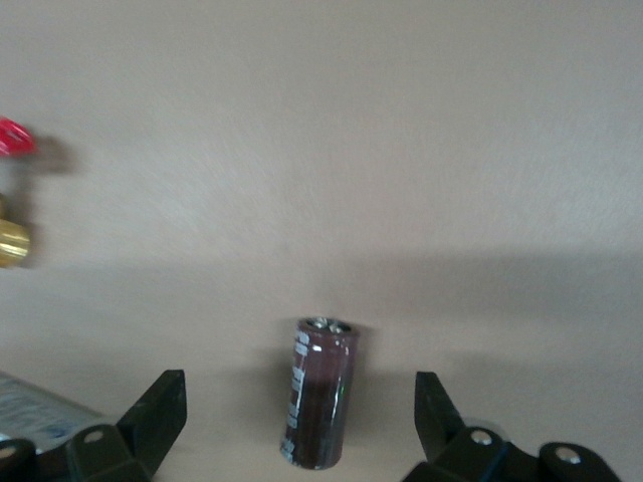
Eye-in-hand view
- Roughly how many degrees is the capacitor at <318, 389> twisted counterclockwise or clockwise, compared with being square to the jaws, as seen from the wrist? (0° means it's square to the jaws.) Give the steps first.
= Ends: upper <325, 317>; lower <311, 469>
Axis, lower to upper (right, down, forward): x=0.09, y=-0.99, z=0.05
Fingers: x=0.01, y=-0.08, z=1.00
Result: clockwise by 6 degrees
